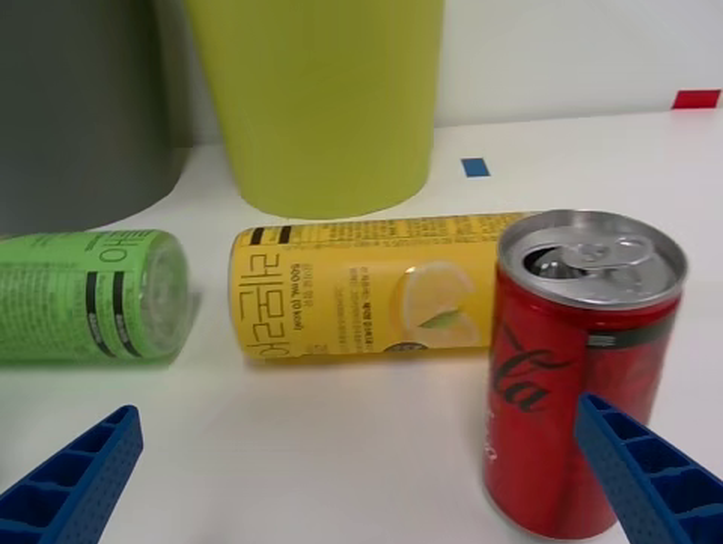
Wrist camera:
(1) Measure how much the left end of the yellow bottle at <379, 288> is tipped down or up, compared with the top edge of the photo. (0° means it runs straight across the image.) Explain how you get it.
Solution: Ends: left <230, 301>; right <529, 275>
Result: 5 degrees down.
